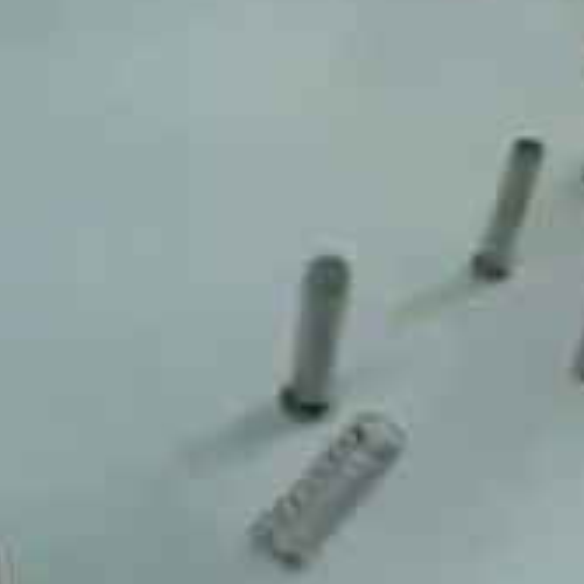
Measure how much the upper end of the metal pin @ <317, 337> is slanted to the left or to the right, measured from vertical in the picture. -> Right by 9 deg.
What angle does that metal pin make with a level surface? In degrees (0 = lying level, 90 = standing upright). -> 89 deg.
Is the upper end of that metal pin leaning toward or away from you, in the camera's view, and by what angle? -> Toward by 48 deg.
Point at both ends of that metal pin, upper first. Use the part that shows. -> <330, 255> and <305, 419>
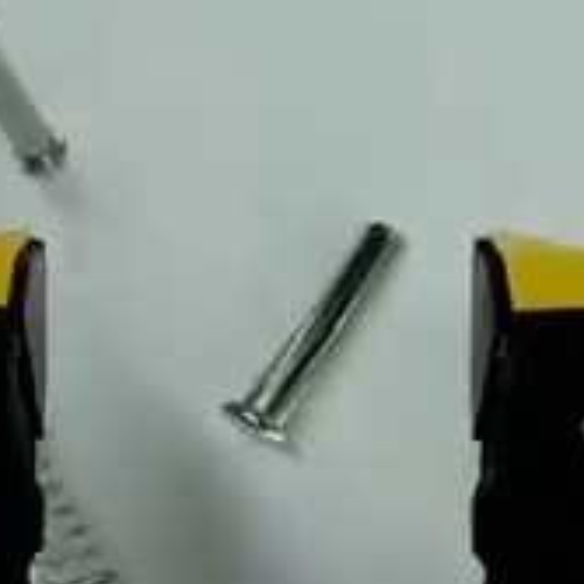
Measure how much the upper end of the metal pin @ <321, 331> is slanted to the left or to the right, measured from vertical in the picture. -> Right by 35 deg.
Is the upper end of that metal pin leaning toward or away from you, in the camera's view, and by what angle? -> Away by 10 deg.
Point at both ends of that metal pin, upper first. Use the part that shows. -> <390, 227> and <247, 432>
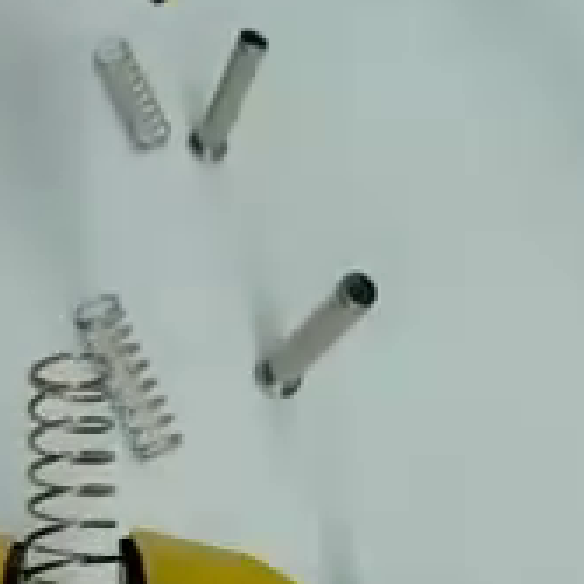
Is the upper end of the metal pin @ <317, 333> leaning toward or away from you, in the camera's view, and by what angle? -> Toward by 51 deg.
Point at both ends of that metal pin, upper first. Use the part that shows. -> <369, 278> and <263, 386>
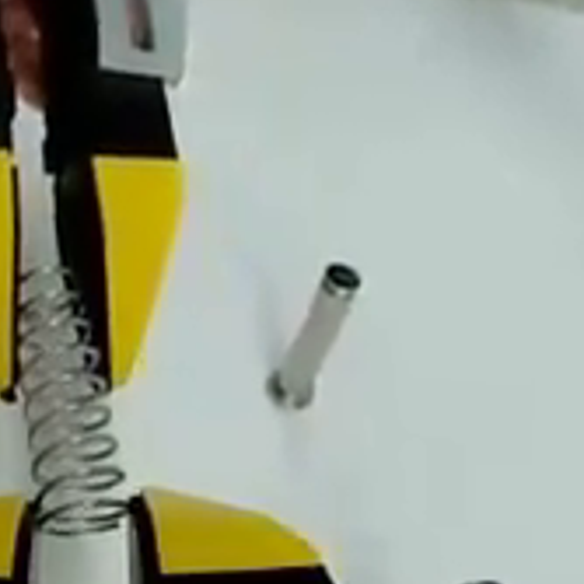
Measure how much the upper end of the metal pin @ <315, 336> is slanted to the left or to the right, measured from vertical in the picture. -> Right by 25 deg.
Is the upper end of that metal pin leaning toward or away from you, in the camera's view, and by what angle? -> Toward by 48 deg.
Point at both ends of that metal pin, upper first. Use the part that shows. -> <347, 267> and <282, 404>
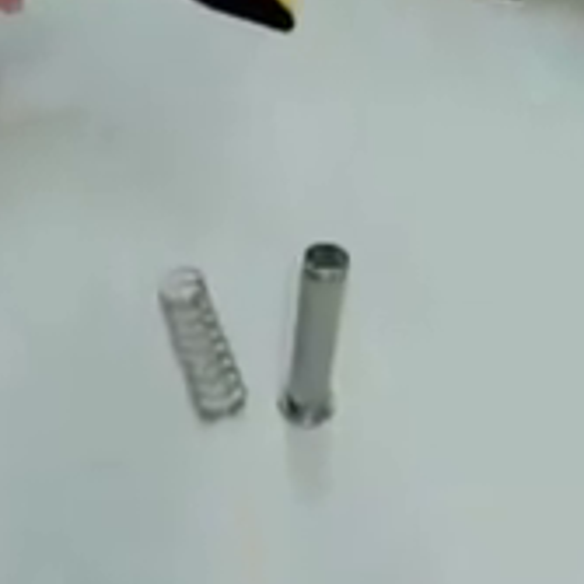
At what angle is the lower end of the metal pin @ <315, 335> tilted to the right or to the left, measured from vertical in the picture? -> Left by 7 deg.
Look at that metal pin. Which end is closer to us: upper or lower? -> Upper.
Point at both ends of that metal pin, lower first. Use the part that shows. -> <304, 426> and <327, 244>
